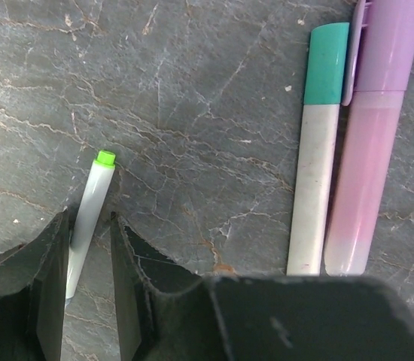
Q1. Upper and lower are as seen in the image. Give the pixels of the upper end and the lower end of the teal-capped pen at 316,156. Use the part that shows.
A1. 332,23 and 301,277

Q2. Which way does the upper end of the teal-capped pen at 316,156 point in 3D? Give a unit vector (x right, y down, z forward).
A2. [0.03, -0.97, -0.25]

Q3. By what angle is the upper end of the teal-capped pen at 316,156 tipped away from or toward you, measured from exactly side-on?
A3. toward me by 11°

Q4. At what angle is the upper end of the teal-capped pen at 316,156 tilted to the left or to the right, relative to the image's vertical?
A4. to the right by 7°

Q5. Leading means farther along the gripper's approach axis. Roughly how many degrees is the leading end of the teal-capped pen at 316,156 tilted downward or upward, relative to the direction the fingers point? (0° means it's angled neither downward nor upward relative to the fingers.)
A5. upward by 54°

